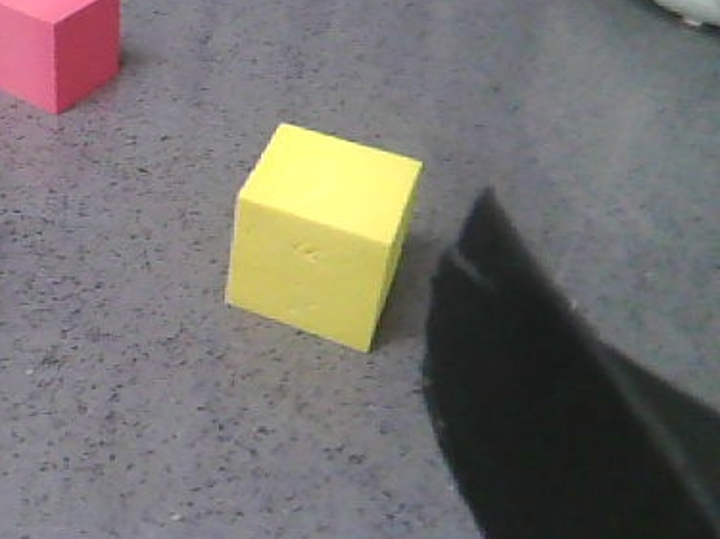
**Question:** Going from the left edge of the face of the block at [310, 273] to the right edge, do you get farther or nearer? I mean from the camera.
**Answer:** Nearer

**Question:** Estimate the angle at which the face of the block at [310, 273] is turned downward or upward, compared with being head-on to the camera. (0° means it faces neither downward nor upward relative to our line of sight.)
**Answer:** 41 deg downward

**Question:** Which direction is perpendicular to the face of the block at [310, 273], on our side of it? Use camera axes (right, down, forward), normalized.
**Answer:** x=-0.26, y=0.62, z=-0.74

